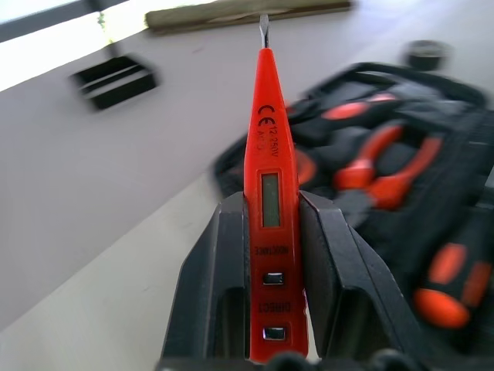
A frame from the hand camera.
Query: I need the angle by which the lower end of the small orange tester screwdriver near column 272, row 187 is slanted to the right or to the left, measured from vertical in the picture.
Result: Right by 3°.
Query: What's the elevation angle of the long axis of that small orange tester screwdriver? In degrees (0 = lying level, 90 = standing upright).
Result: 28°.
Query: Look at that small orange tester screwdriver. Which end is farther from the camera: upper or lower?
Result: Upper.
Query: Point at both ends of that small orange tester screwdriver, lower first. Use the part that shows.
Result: column 279, row 362 and column 264, row 15
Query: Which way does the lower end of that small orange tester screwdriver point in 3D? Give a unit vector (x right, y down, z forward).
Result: (0.02, 0.96, -0.28)
